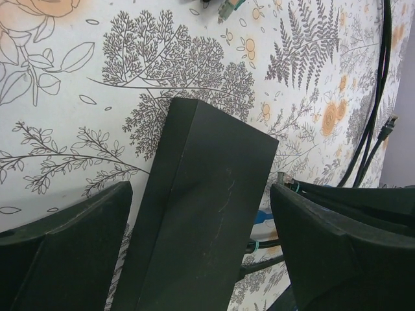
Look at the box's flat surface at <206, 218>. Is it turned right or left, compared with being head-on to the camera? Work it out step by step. Normal (right, down, forward): x=0.68, y=0.21, z=-0.70
Result: Right.
